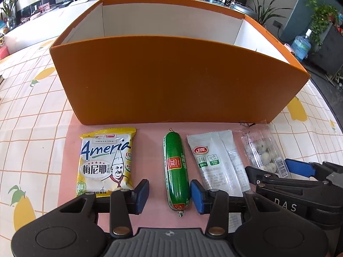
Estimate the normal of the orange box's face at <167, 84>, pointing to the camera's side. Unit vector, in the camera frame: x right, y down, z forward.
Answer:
(0.11, 0.83, -0.54)
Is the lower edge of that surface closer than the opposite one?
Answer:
No
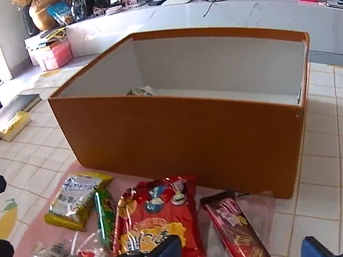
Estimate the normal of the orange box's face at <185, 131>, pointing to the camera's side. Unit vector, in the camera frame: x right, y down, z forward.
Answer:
(-0.40, 0.60, -0.69)
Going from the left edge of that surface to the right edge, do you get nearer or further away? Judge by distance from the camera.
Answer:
Nearer
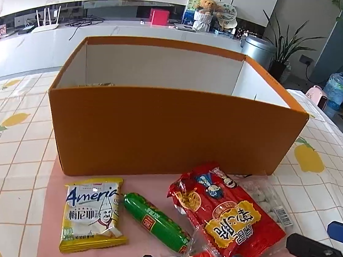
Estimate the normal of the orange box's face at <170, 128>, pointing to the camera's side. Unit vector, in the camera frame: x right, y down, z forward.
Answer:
(0.13, 0.60, -0.79)
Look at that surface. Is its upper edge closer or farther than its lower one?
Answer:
Closer
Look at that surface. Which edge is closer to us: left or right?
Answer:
Left
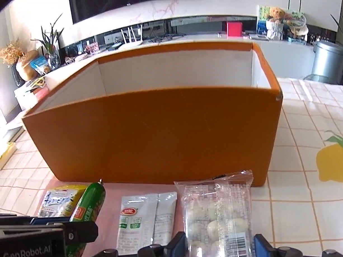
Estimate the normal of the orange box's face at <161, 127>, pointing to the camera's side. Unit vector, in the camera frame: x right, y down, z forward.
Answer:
(-0.21, 0.59, -0.78)
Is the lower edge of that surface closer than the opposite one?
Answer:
No
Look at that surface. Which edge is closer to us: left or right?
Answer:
Right
